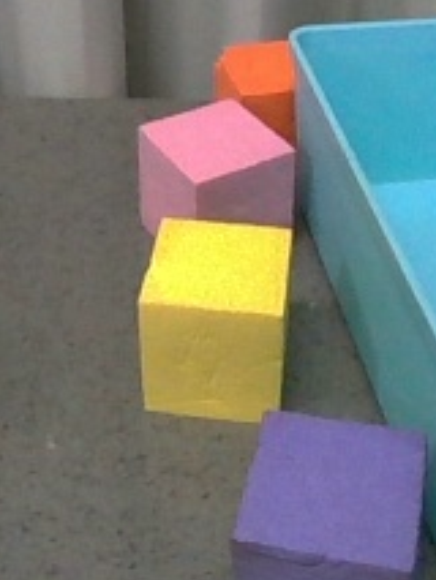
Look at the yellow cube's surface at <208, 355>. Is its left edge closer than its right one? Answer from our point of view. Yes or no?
No.

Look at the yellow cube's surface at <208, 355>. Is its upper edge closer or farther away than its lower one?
Closer.

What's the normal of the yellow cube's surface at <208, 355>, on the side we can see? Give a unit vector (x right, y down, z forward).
(-0.16, 0.66, -0.73)

